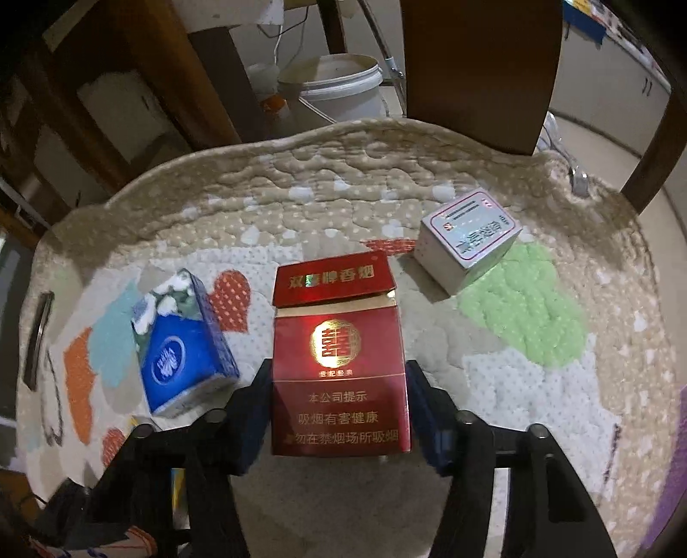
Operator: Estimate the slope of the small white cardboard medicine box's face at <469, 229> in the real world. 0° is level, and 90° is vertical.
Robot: 5°
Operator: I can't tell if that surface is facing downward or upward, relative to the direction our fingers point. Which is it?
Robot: up
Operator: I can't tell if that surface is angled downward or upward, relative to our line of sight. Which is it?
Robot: up
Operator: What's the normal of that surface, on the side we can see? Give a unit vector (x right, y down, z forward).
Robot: [-0.17, -0.40, -0.90]
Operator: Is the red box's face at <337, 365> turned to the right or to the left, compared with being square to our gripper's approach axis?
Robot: left
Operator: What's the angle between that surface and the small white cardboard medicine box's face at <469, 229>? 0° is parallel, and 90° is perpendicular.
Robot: 6°
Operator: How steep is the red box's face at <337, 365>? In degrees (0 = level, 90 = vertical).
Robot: 2°
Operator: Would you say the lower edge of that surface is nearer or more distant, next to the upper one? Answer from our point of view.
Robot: nearer
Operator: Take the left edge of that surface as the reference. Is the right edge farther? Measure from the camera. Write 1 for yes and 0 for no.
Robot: 0
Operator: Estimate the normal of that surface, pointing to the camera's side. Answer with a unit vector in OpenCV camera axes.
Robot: [-0.16, -0.50, -0.85]
